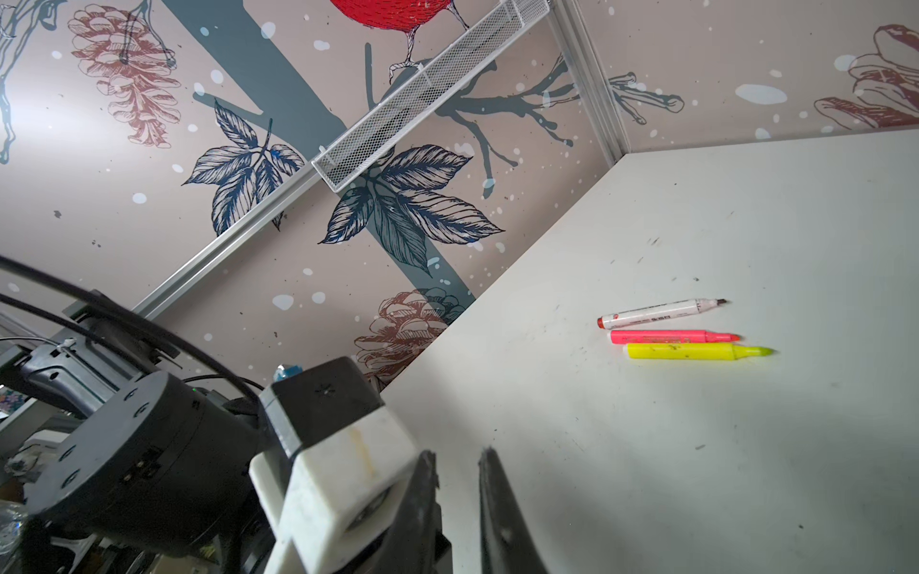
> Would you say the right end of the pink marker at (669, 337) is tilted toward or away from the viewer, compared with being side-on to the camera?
toward the viewer
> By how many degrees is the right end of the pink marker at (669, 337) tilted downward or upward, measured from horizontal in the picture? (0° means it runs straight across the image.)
0 deg
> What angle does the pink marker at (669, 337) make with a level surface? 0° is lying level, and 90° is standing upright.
2 deg
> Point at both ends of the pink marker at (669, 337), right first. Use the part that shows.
(740, 337) and (610, 336)
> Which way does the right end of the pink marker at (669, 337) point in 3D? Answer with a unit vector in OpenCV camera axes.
x=0.71, y=-0.10, z=-0.70
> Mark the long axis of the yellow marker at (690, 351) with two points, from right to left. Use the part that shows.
(772, 352) and (623, 350)
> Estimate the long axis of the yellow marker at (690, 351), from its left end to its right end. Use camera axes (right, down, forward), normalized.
x=0.73, y=-0.11, z=-0.68
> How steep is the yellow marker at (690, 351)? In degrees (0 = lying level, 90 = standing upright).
2 deg
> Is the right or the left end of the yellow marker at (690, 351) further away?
the left end
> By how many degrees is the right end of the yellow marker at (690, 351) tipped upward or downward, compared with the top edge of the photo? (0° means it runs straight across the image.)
downward by 1 deg
